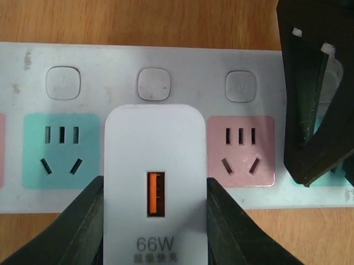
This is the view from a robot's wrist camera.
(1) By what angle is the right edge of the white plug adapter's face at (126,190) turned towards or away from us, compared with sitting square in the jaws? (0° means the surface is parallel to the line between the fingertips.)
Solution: Away by 3 deg
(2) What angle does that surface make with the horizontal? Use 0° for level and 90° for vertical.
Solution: 3 deg
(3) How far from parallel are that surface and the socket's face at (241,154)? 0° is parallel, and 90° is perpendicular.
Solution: 4 deg
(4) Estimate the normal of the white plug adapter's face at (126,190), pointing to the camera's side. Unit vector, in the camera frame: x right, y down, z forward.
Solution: x=0.11, y=0.05, z=-0.99
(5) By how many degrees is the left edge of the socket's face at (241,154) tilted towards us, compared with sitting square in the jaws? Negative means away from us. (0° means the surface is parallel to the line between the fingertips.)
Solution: 7
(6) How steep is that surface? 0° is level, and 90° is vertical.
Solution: 1 deg
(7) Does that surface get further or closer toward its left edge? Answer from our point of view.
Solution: Closer
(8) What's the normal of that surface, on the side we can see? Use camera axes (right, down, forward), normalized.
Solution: x=0.19, y=0.07, z=-0.98
